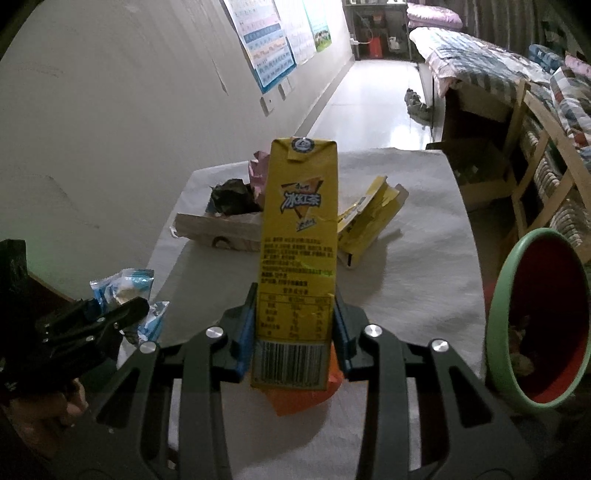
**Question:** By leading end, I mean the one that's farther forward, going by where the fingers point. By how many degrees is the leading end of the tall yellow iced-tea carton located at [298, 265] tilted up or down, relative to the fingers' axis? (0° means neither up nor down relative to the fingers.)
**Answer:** 63 deg up

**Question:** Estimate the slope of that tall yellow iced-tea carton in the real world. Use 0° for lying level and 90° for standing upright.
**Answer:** 20 deg

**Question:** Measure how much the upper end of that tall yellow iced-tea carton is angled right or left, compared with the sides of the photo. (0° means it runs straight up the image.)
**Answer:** 3 deg right

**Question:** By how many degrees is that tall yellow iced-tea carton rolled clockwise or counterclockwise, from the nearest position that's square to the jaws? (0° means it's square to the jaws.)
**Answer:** 4 deg clockwise

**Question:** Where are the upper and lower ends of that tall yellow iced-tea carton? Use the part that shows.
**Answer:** [305, 137] and [290, 392]

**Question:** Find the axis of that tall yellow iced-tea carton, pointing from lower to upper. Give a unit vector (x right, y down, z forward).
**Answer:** x=0.06, y=-0.98, z=0.18

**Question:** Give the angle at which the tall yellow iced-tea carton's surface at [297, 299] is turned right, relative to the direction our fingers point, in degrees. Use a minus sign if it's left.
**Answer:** -4

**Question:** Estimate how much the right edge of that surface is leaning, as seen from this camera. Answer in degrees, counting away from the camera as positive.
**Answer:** -2

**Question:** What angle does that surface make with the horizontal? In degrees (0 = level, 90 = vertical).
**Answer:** 25 deg

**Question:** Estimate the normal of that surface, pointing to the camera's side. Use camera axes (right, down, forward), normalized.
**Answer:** x=-0.05, y=-0.17, z=-0.98

